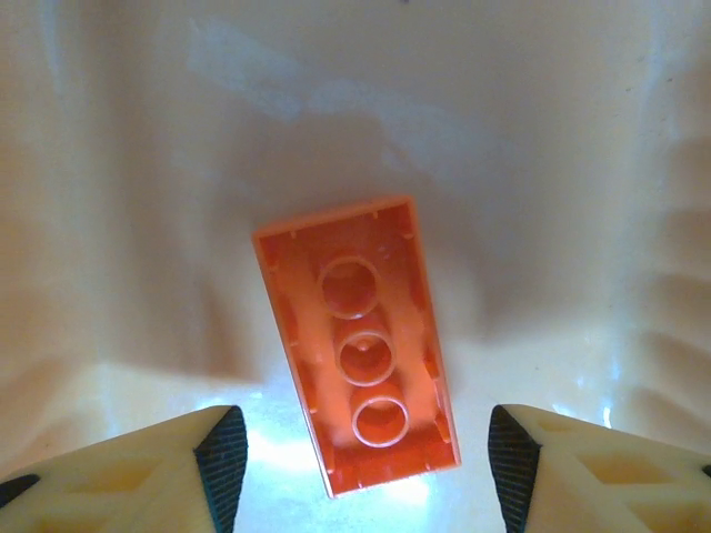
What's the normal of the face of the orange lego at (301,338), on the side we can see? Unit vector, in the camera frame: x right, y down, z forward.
[0.04, 0.29, -0.96]

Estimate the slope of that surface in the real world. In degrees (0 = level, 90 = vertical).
4°

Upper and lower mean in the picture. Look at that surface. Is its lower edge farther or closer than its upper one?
farther

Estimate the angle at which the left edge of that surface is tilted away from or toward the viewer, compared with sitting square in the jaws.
3° toward

